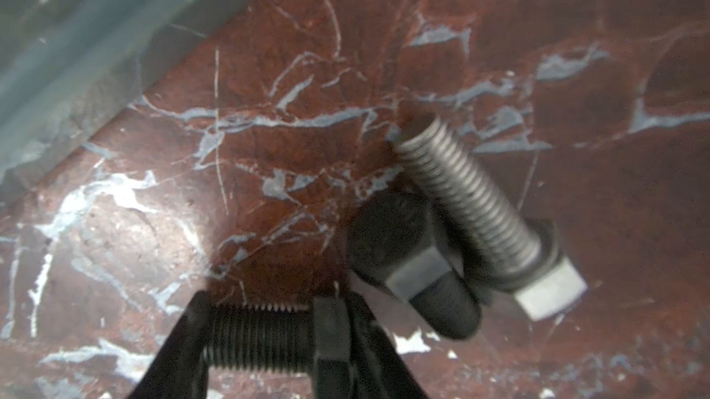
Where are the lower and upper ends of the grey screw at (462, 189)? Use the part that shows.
(527, 270) and (410, 125)
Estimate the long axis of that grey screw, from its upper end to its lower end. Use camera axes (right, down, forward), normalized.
x=0.61, y=0.72, z=0.32
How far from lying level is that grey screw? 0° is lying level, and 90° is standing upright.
8°.
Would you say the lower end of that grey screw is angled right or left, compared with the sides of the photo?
Right.
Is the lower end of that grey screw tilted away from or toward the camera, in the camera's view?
Away from the camera.
